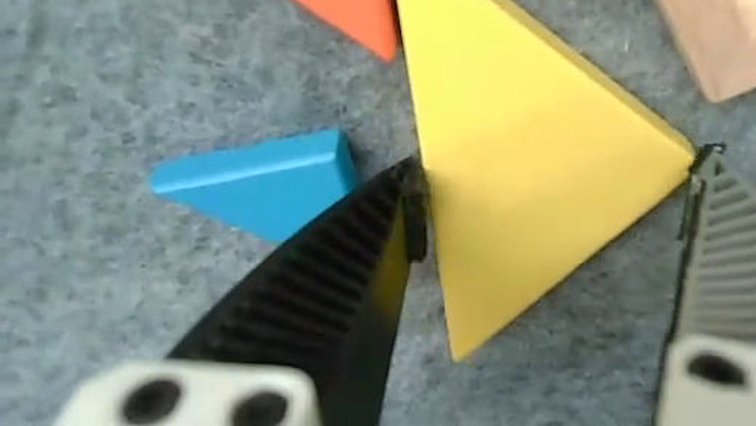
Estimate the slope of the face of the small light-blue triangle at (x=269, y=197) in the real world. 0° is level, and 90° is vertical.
1 degree
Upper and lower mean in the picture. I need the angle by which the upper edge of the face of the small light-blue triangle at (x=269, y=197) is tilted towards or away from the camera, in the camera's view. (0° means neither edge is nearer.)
towards the camera by 42 degrees
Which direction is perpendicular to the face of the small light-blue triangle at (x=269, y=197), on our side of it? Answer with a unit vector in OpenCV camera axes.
x=-0.05, y=0.68, z=-0.73
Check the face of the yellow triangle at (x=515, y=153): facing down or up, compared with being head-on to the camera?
down
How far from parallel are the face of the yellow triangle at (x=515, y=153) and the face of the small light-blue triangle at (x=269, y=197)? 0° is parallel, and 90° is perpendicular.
2 degrees
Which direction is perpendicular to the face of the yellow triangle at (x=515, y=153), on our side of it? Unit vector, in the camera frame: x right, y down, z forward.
x=-0.09, y=0.67, z=-0.73
